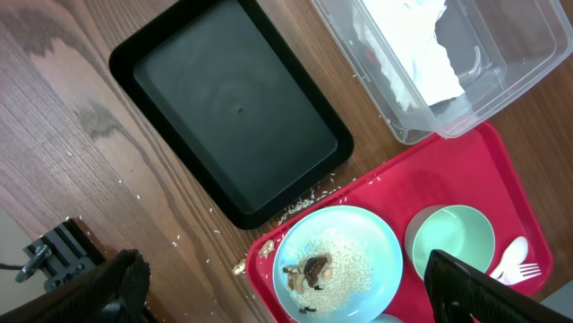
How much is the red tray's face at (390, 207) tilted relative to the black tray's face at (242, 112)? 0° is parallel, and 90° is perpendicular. 2°
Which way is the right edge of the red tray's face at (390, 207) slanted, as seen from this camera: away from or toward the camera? away
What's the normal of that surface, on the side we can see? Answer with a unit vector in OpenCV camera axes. [0.10, 0.06, -0.99]
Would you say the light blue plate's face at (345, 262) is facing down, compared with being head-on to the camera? yes
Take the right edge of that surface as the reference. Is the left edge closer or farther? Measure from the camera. closer
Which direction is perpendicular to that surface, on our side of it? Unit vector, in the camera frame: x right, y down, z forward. [0.10, 0.09, -0.99]
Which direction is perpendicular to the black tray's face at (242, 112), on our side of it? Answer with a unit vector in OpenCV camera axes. [0.08, 0.09, -0.99]
